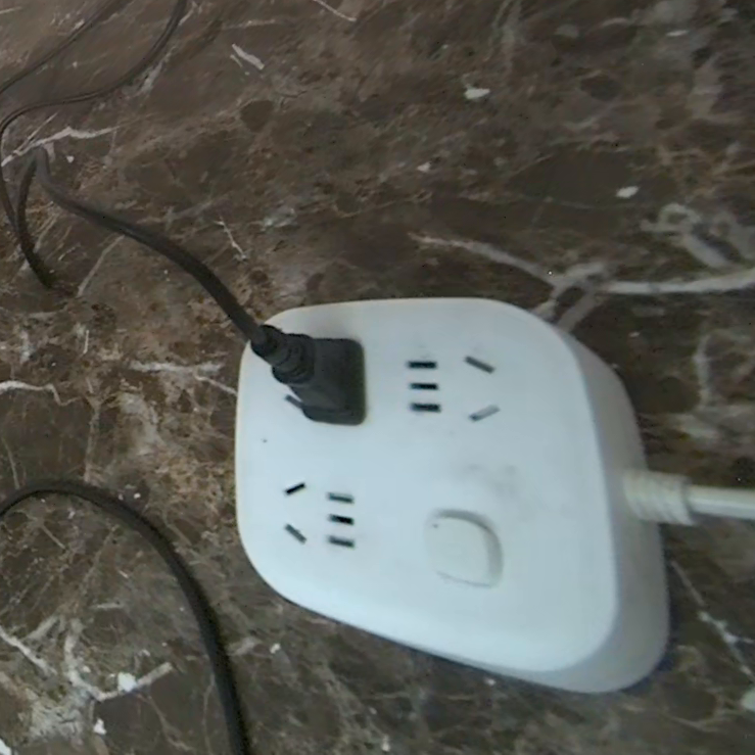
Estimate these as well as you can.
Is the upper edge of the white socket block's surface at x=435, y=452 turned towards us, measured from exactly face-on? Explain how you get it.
Normal (right, down, forward): x=-0.45, y=-0.26, z=-0.86
Result: No

